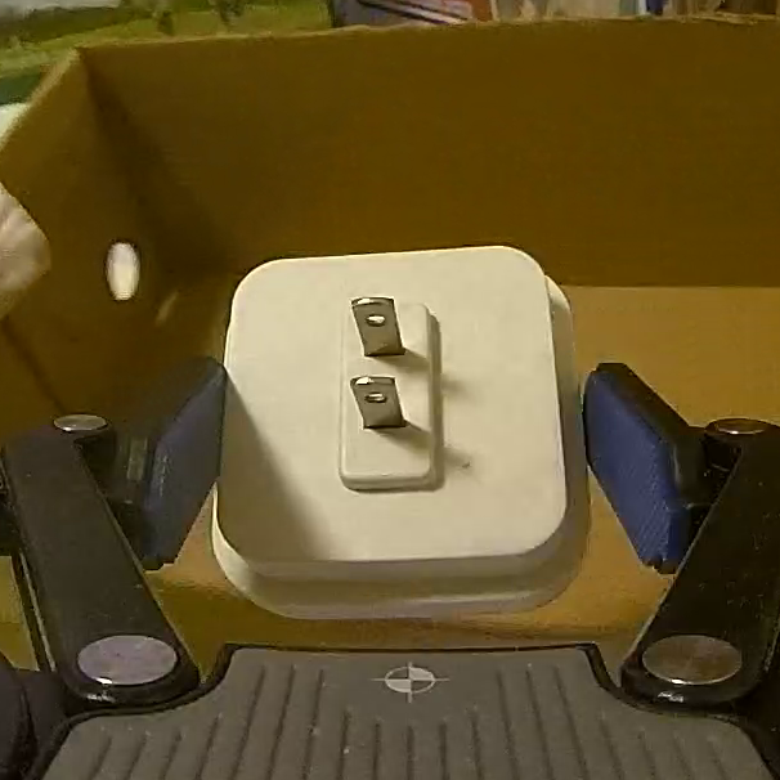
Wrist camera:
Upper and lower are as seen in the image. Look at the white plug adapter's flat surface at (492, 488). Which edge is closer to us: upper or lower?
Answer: The lower edge
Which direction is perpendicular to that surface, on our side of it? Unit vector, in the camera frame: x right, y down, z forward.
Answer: x=-0.07, y=-0.44, z=-0.89
